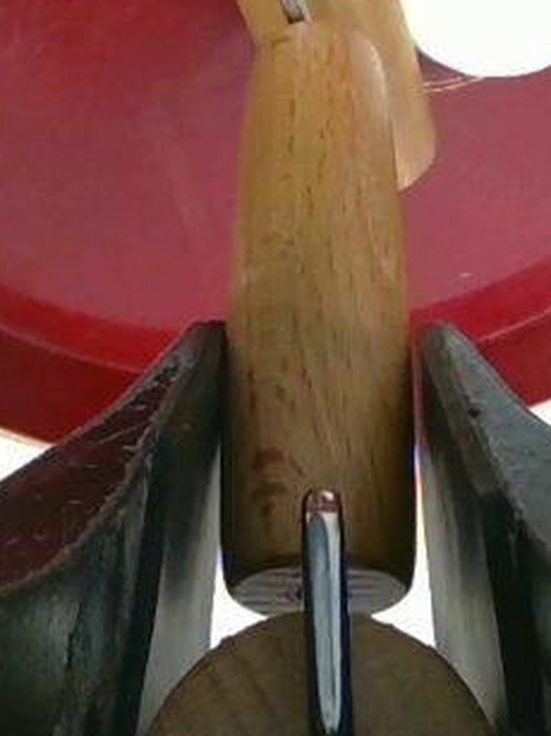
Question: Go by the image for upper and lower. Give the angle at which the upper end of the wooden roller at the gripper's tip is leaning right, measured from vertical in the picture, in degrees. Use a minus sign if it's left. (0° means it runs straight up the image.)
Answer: 1

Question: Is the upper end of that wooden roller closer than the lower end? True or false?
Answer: False

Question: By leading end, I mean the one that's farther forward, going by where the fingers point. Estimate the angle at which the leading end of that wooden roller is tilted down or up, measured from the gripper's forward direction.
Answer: Up by 3°

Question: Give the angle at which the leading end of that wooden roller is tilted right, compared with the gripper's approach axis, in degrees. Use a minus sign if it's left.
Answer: 0

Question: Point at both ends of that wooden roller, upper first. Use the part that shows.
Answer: <324, 22> and <309, 612>

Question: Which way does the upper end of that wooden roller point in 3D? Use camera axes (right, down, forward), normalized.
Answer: [0.04, -0.88, 0.48]

